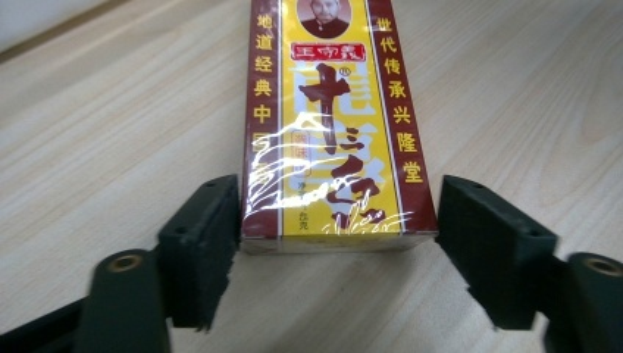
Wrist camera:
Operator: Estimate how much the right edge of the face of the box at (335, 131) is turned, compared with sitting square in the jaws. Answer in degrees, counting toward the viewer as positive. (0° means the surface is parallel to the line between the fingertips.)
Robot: -4
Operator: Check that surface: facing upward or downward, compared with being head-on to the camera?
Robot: upward
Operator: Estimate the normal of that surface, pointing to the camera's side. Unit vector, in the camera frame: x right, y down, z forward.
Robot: (0.06, -0.40, -0.92)
